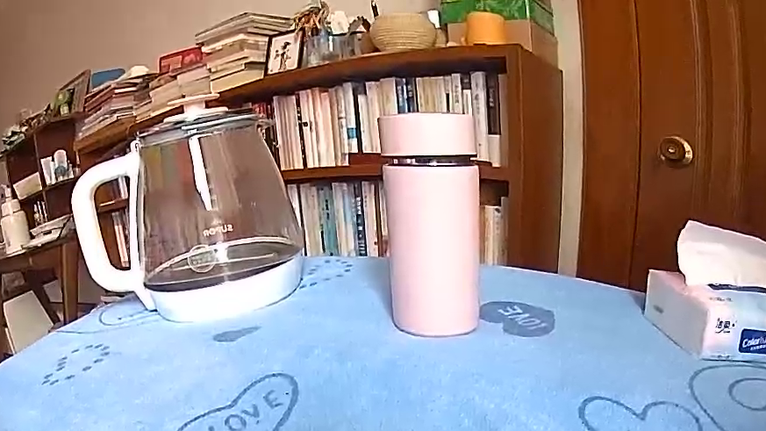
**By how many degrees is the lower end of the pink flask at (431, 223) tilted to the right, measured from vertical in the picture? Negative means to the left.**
4

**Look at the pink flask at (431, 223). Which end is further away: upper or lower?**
the lower end

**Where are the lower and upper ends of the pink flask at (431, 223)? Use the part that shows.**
(437, 335) and (421, 112)

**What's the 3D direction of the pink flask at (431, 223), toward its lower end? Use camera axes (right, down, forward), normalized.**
x=0.09, y=0.98, z=0.16

